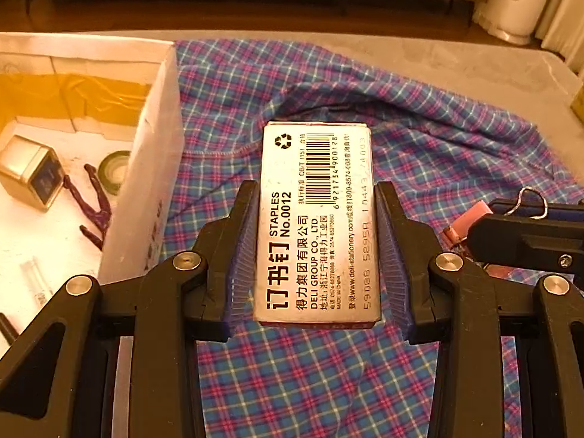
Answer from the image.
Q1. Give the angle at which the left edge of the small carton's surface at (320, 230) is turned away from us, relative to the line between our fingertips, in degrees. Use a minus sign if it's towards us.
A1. 0

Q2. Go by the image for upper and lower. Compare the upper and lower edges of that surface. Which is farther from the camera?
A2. upper

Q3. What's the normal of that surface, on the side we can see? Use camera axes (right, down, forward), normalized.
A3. x=-0.05, y=-0.25, z=-0.97

